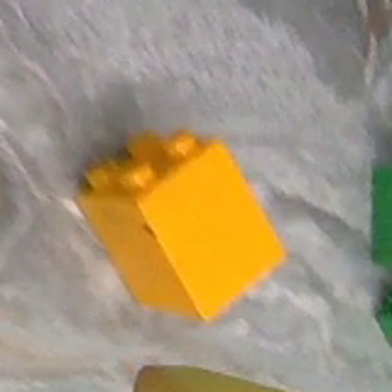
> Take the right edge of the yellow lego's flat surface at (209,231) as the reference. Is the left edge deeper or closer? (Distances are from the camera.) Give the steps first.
Normal (right, down, forward): [0.58, 0.02, -0.81]
Result: Closer
